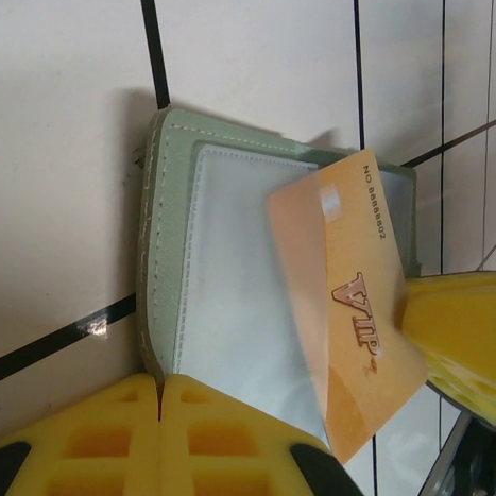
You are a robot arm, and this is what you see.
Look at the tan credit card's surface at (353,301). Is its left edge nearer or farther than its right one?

nearer

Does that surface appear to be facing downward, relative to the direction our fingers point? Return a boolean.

false

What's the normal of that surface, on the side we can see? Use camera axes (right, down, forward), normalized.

(0.68, 0.00, -0.73)

